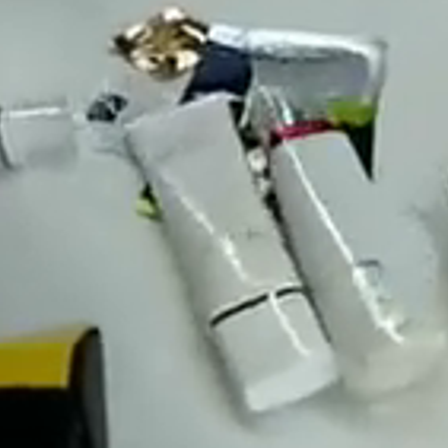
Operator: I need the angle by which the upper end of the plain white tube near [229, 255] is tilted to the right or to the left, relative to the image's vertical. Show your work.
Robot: Ends: upper [169, 107]; lower [298, 399]
Result: Left by 24°.
